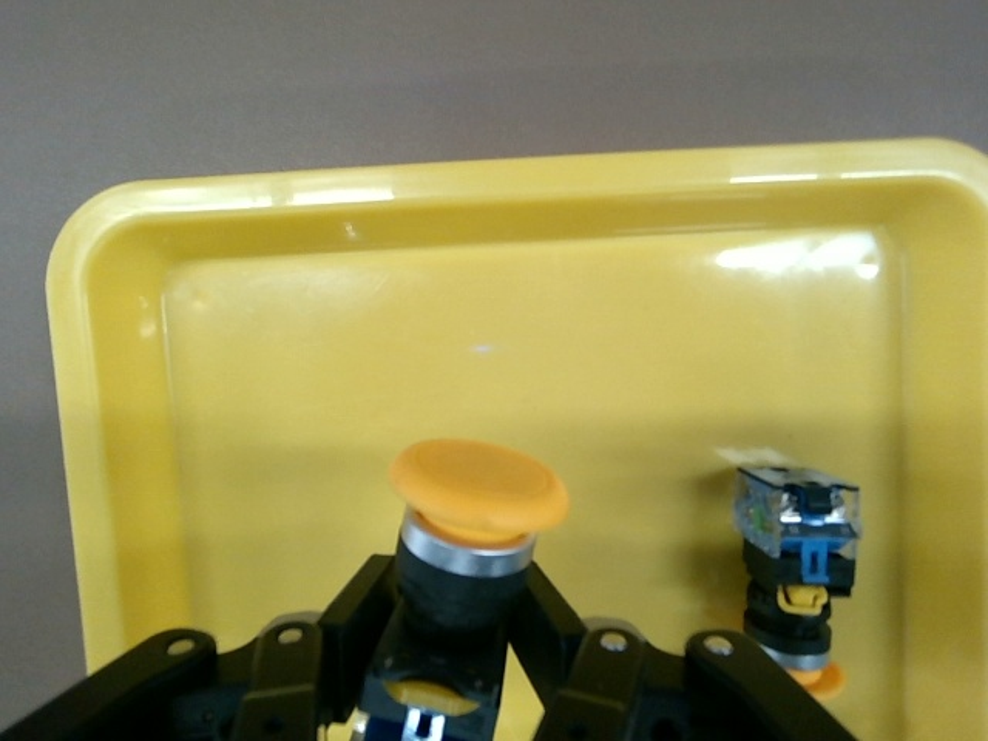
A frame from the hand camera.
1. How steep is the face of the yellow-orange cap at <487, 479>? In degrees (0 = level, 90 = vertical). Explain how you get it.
Normal (right, down, forward): x=0.19, y=-0.95, z=-0.25
Up: x=-0.02, y=0.06, z=-1.00
Result: 79 degrees
